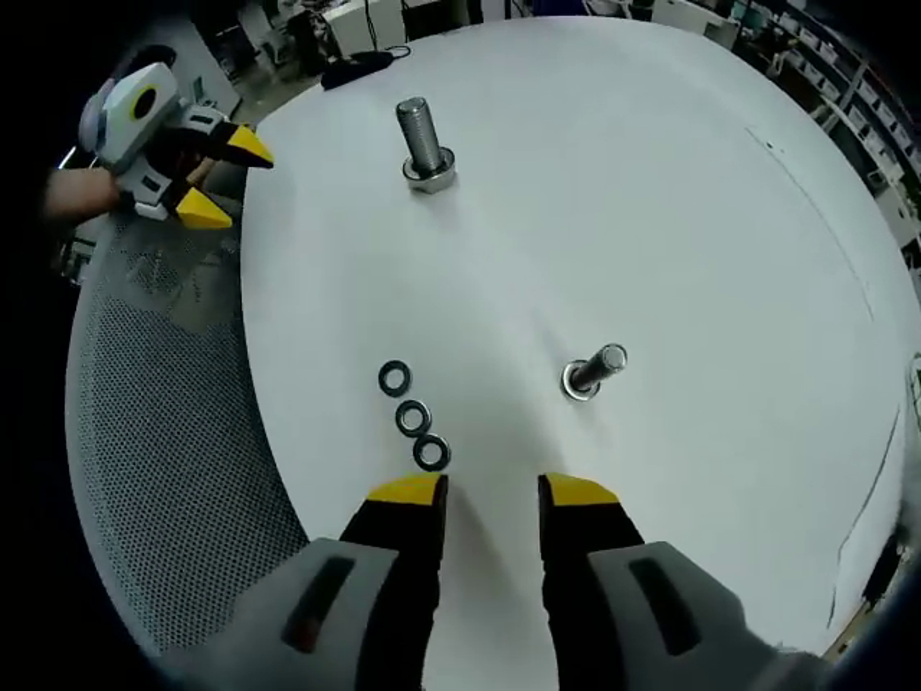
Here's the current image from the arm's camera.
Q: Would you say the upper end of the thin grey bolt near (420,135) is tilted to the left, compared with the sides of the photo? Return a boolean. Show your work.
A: Ends: upper (409,98); lower (431,173)
Result: True
